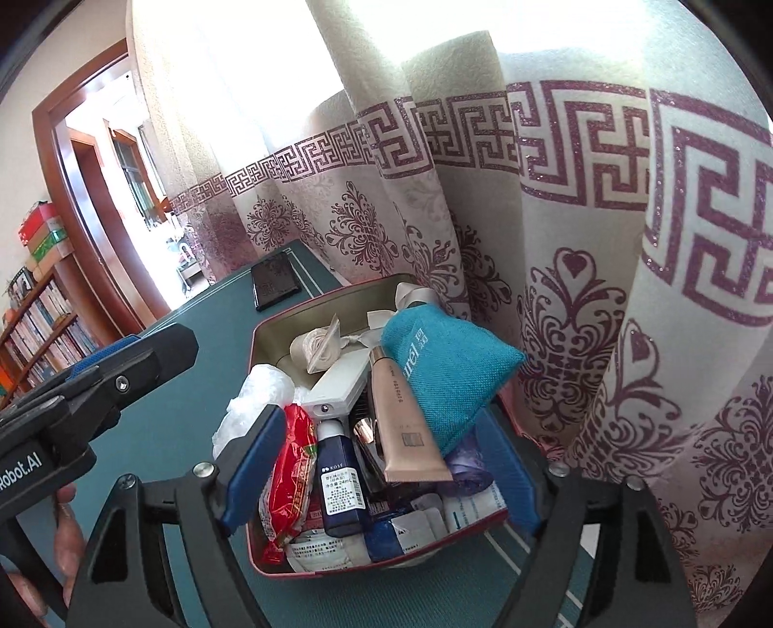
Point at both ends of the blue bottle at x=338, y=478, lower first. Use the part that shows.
x=349, y=536 and x=329, y=419
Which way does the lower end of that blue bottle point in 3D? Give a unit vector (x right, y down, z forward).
[0.24, 0.47, -0.85]
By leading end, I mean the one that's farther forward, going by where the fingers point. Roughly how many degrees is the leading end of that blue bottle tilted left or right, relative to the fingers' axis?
Left by 13 deg.
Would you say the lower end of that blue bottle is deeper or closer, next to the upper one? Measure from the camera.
Closer.
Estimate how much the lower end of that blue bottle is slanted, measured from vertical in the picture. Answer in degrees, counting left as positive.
-9
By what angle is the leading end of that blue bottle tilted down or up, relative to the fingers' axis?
Up by 17 deg.
